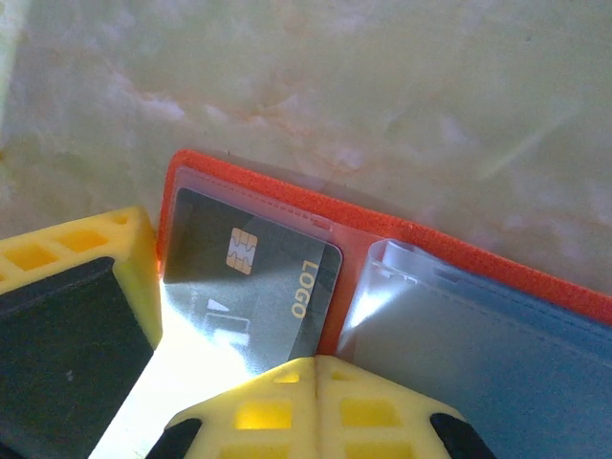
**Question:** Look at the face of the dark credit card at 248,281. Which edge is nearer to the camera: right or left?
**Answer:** the right edge

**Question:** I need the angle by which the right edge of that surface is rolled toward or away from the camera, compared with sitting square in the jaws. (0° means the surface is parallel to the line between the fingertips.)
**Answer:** toward the camera by 27°

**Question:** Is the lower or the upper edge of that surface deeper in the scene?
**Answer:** the lower edge

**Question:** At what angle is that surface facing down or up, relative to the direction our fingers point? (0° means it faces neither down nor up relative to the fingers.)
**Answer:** up by 16°

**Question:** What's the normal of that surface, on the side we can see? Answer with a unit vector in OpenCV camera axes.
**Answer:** (-0.46, 0.15, -0.87)

